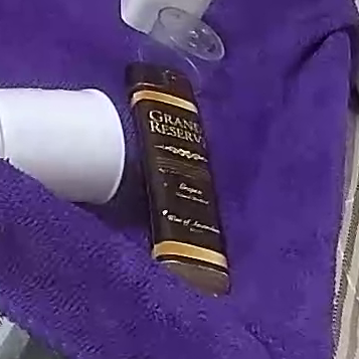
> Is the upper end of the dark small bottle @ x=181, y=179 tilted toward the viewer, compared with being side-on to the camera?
no
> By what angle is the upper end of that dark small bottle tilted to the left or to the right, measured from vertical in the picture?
9° left
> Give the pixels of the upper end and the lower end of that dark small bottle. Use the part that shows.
x=157, y=63 and x=195, y=297
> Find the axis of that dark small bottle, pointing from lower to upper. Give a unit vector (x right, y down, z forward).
(-0.11, -0.78, 0.62)
